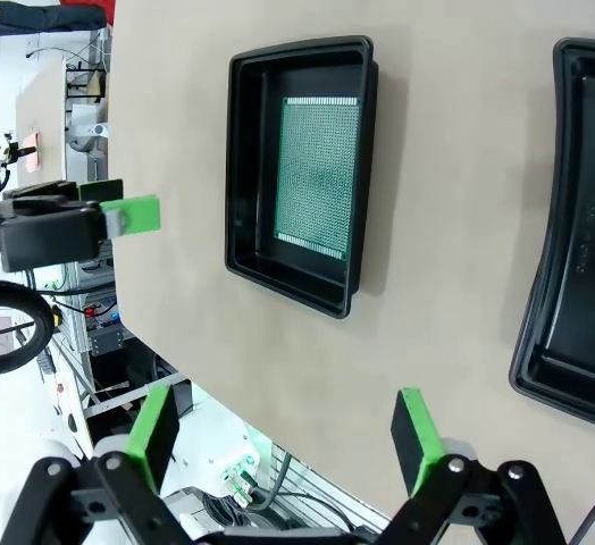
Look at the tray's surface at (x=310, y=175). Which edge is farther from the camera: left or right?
Left.
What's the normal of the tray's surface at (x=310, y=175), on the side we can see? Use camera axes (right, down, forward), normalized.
[-0.69, 0.19, -0.70]
